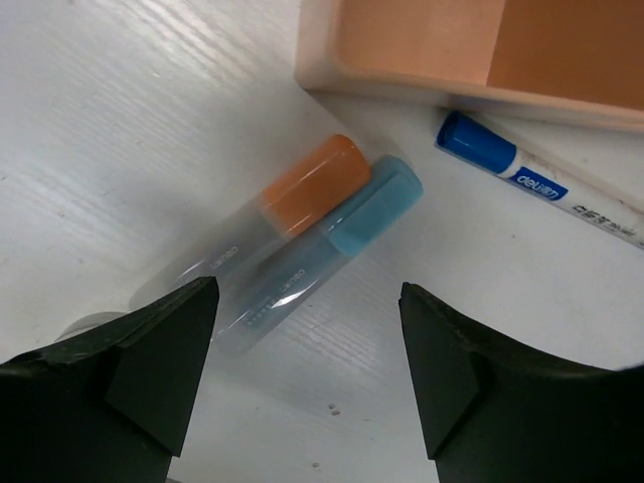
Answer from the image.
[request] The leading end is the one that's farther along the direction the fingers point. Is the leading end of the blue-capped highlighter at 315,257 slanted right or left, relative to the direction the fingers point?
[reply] right
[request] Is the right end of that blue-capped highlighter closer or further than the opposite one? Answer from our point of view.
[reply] closer
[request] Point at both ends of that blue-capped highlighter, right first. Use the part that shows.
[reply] 414,172 and 215,345
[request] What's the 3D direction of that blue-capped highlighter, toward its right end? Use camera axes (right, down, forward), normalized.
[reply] x=0.74, y=-0.65, z=-0.20
